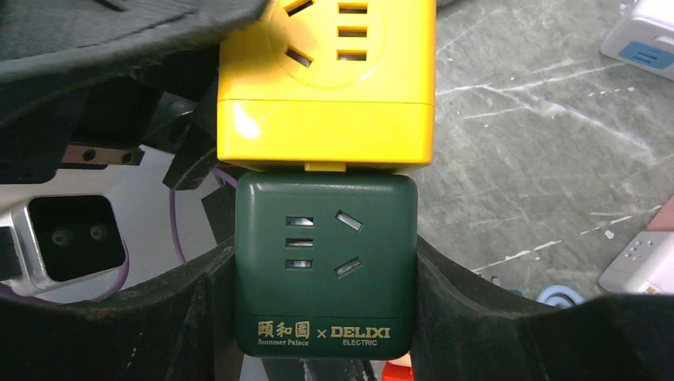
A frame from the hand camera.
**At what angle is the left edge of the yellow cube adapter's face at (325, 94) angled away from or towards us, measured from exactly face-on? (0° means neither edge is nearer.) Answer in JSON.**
{"direction": "away", "degrees": 3}

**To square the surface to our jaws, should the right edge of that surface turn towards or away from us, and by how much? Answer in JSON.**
{"turn": "none", "degrees": 0}

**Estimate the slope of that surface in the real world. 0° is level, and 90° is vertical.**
19 degrees

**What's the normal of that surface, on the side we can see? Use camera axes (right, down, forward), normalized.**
x=-0.02, y=0.02, z=-1.00

